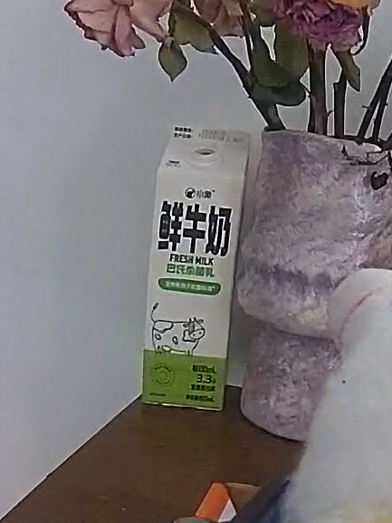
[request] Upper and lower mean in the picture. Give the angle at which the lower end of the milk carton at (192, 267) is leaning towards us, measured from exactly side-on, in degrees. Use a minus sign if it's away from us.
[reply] -11
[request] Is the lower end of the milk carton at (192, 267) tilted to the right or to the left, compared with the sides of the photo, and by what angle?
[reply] 5° left
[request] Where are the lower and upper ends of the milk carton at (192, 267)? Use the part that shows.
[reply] (184, 407) and (207, 128)
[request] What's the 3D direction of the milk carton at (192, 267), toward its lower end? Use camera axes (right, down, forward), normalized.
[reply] x=-0.08, y=0.98, z=0.18
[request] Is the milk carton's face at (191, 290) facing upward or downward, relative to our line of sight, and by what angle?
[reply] 13° down
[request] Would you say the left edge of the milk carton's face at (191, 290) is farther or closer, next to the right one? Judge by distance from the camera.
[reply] farther
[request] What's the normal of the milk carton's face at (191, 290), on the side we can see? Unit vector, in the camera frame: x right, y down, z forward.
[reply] x=-0.14, y=0.17, z=-0.98
